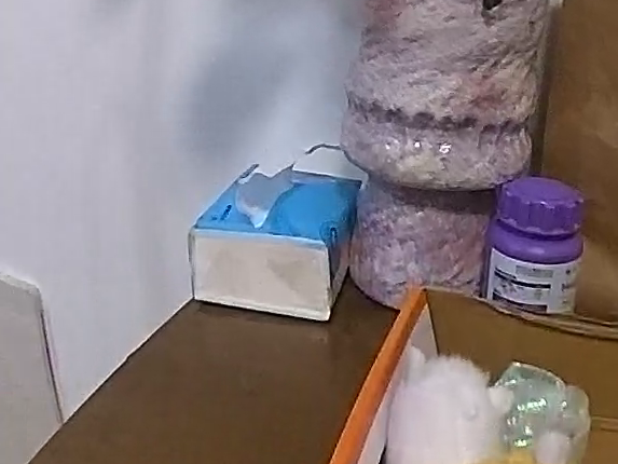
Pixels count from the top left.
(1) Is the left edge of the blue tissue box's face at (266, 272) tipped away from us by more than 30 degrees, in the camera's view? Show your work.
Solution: Normal (right, down, forward): x=-0.22, y=0.34, z=-0.91
Result: no
